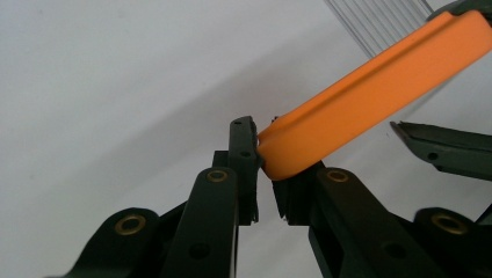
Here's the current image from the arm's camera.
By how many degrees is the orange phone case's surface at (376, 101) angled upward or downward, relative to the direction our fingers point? 8° upward.
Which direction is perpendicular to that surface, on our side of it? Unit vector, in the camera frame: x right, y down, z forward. (-0.11, 0.16, -0.98)
